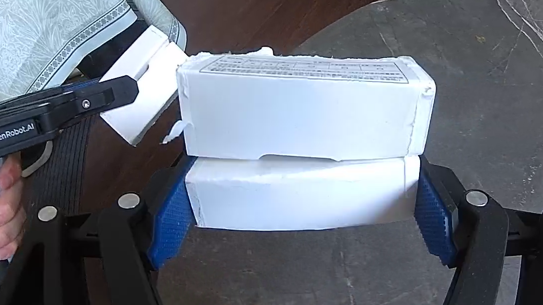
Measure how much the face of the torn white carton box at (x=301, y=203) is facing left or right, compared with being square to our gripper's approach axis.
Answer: Right by 1 deg.
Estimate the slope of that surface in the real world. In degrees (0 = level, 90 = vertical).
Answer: 58 deg.
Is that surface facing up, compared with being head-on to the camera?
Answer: No.
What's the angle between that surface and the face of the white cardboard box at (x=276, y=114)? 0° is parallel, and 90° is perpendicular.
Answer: 5 deg.
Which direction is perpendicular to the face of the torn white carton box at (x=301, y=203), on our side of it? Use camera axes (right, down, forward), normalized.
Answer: (-0.08, 0.52, -0.85)
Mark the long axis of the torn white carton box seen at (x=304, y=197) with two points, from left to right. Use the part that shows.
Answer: (x=185, y=195) and (x=422, y=185)
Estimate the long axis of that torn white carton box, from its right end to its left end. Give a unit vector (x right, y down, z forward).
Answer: (-0.99, 0.03, 0.12)
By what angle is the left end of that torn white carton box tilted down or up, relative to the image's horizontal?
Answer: Down by 3 deg.
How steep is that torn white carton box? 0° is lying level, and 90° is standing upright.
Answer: 11 deg.
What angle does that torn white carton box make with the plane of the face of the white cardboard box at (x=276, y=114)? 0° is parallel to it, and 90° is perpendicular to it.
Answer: 5 deg.
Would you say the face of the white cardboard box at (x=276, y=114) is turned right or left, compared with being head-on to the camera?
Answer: Left.
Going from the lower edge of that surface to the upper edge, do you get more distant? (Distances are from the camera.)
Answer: No.
